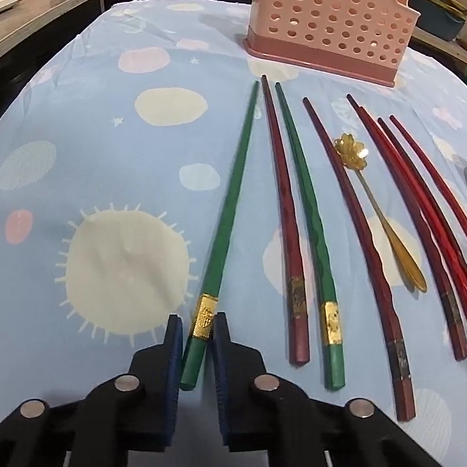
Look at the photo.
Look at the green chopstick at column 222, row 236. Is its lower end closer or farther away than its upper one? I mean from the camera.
closer
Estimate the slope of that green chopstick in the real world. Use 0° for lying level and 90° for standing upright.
1 degree
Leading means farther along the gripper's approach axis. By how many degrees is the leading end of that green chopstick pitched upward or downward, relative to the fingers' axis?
41 degrees up
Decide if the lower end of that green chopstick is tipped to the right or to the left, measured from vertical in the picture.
left
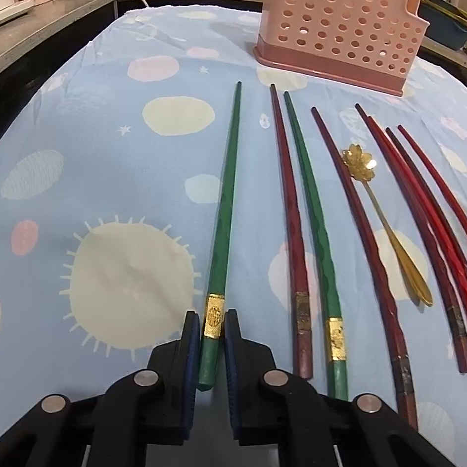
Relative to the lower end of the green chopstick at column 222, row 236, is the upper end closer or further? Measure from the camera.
further
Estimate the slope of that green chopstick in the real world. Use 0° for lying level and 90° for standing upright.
1 degree
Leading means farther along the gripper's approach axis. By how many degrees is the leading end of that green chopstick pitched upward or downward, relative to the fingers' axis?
40 degrees up
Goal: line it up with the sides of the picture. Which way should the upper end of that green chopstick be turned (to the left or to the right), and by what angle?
turn it 6 degrees left
